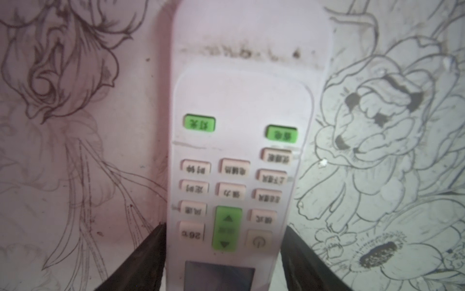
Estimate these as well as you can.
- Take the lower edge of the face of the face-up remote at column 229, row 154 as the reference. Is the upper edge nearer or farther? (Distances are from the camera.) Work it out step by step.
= Normal (right, down, forward): [0.05, 0.29, -0.96]
Result: nearer
